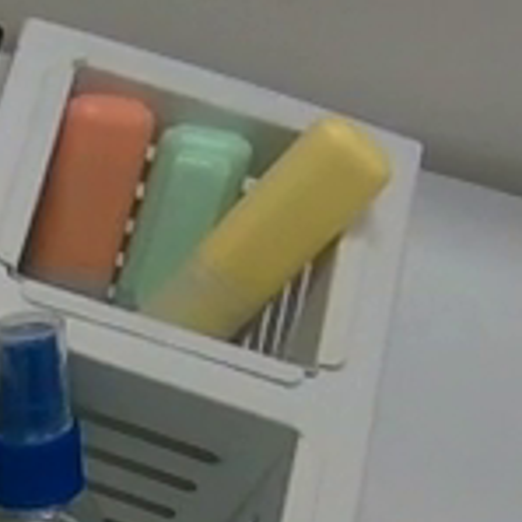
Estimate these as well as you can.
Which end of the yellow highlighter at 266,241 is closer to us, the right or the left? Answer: Right
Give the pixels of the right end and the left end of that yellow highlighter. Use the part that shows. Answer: 370,139 and 170,335
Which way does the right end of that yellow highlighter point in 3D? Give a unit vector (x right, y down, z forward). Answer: x=0.71, y=-0.69, z=-0.15
